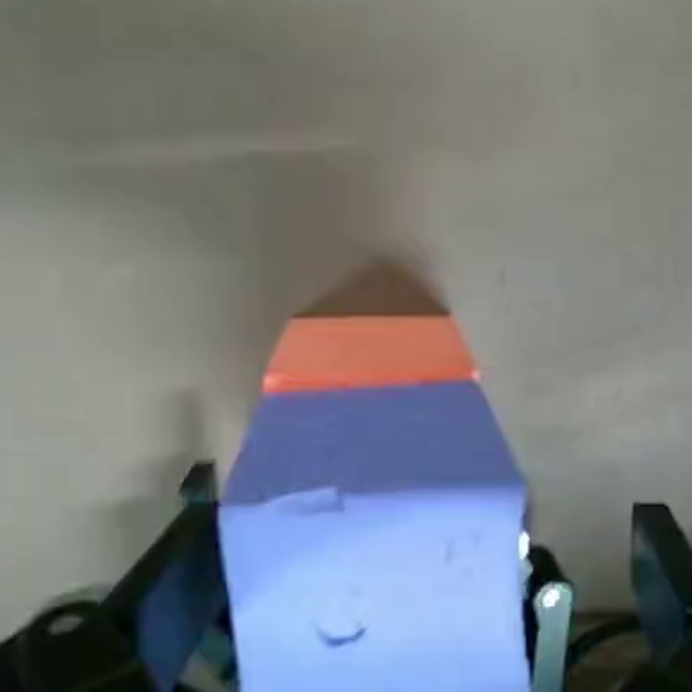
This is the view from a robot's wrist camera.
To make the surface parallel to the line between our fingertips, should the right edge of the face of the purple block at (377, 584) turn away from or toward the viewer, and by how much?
Turn it toward the viewer by 8 deg.
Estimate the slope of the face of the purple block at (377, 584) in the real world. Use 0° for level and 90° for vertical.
2 deg.
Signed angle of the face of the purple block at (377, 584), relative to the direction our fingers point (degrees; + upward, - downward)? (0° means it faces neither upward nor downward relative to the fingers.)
-2
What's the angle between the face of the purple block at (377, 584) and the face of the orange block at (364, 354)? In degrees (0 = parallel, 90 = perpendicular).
89 deg.
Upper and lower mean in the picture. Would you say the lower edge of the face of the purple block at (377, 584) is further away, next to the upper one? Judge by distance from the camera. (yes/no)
Yes.
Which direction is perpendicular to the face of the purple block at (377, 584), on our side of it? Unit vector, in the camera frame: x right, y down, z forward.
x=-0.04, y=0.25, z=-0.97
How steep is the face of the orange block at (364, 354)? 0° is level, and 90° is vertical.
89 deg.
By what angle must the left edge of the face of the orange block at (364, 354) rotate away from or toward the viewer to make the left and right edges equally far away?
Turn it toward the viewer by 3 deg.
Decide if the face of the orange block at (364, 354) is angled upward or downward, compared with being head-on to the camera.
Up.
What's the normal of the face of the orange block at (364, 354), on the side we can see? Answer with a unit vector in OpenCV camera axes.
x=-0.02, y=-0.96, z=-0.27
